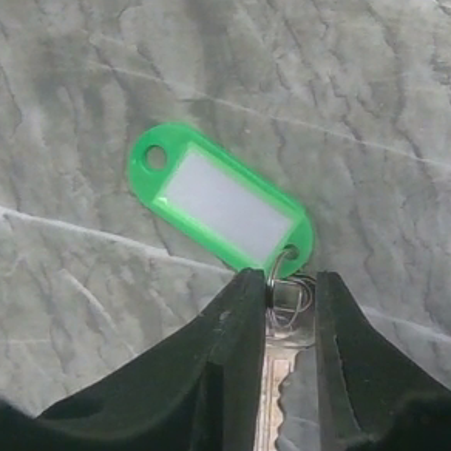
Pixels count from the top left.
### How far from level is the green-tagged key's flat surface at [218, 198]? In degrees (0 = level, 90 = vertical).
3 degrees

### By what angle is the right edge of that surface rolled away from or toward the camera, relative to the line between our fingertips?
5 degrees toward

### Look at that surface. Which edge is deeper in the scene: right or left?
left

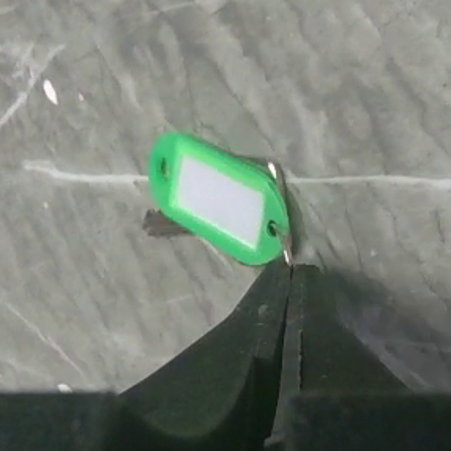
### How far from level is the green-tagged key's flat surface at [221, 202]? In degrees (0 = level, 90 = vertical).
3 degrees

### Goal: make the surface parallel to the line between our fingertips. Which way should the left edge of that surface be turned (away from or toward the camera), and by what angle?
turn it 36 degrees toward the camera

